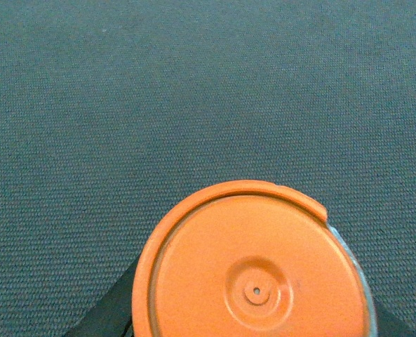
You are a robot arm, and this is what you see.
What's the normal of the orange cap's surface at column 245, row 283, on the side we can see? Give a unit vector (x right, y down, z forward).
x=0.04, y=-0.36, z=-0.93

